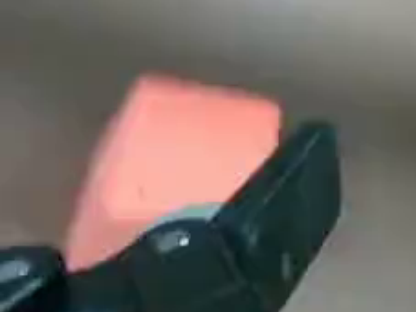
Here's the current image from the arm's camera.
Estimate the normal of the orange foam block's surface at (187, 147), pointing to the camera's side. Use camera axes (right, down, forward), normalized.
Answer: x=0.30, y=-0.37, z=-0.88
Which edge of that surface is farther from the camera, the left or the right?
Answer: The right edge
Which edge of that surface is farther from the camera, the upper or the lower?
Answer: The upper edge
